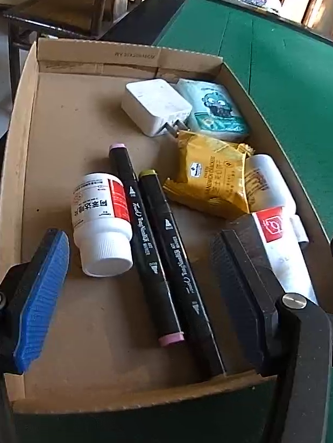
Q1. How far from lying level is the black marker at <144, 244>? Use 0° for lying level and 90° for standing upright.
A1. 3°

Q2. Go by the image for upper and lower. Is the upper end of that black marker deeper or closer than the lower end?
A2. deeper

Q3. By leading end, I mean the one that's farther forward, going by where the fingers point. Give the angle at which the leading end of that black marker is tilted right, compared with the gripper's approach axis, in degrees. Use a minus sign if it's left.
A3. -15

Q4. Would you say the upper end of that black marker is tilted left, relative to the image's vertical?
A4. yes

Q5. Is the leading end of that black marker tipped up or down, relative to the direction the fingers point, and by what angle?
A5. 35° up

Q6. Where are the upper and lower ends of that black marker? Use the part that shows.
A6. <119, 143> and <170, 344>

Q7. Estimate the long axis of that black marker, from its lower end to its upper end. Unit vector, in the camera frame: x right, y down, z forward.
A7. [-0.26, -0.86, 0.44]

